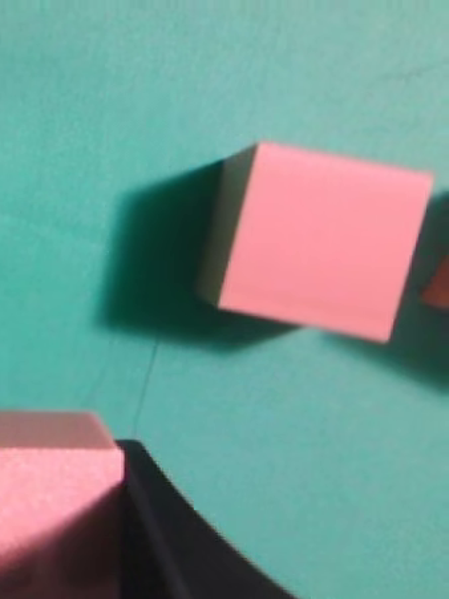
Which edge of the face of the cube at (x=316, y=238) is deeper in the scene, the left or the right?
Right
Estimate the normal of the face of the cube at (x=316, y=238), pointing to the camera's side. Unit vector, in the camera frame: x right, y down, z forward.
(0.18, 0.12, -0.98)
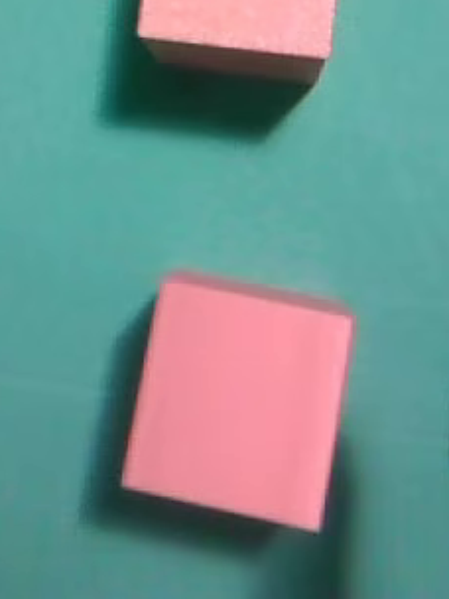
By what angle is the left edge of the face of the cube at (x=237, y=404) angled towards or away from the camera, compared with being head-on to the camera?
Away by 2 degrees
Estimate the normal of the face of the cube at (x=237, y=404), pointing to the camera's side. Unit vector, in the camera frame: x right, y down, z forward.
(-0.05, 0.06, -1.00)
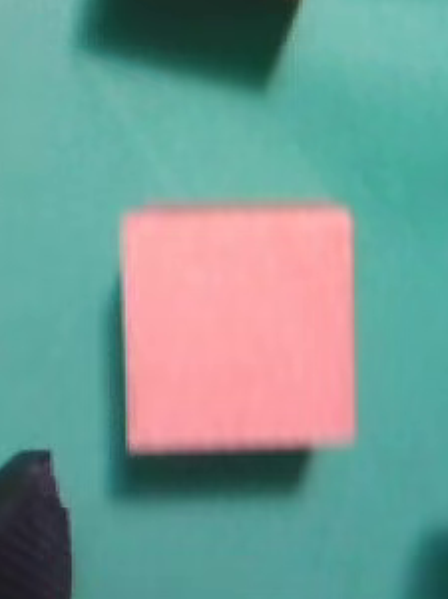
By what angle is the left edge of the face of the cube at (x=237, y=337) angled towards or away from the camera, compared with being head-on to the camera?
Towards by 1 degree
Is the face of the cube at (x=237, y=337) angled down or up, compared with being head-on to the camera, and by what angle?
Down by 11 degrees
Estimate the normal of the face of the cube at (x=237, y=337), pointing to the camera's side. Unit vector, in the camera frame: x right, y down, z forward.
(0.00, 0.14, -0.99)
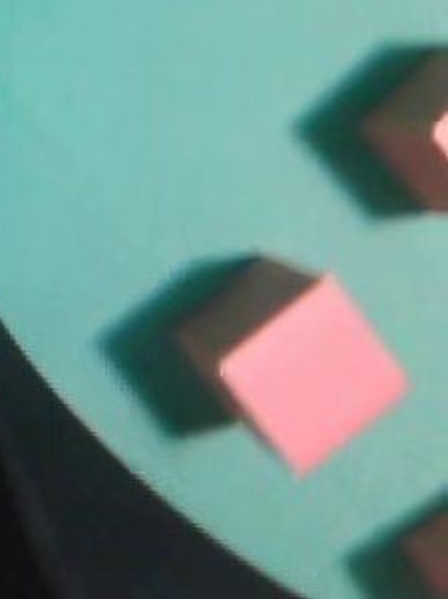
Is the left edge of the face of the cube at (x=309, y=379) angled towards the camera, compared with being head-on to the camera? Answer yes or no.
Yes
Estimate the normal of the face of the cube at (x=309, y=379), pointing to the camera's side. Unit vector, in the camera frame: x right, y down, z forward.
(0.39, 0.17, -0.91)
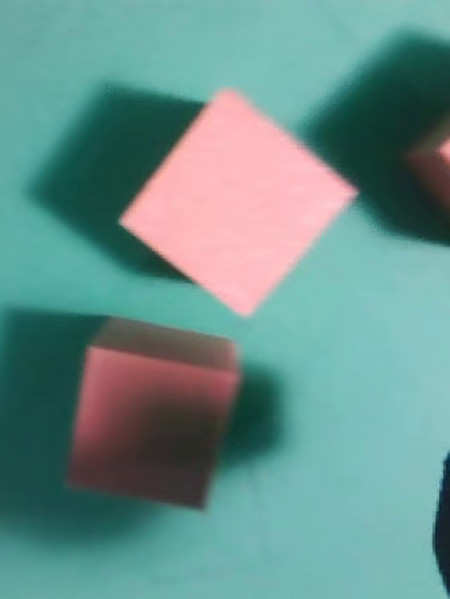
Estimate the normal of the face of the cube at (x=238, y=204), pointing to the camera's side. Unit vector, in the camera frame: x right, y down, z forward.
(0.00, 0.22, -0.98)
